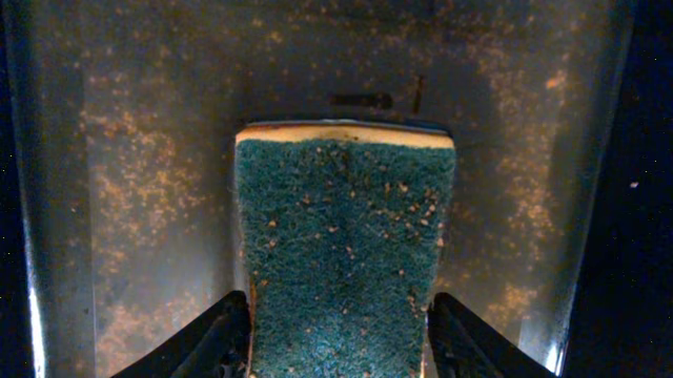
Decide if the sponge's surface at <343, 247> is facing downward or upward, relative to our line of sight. Downward
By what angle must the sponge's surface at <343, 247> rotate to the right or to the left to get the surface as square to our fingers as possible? Turn it to the left by 1 degree
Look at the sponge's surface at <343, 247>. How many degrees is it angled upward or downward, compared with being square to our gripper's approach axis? Upward by 17 degrees
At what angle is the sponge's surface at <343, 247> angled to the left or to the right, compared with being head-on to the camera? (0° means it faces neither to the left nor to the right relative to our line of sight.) To the right by 1 degree
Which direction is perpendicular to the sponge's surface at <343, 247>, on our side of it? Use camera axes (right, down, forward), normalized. x=0.01, y=0.16, z=-0.99
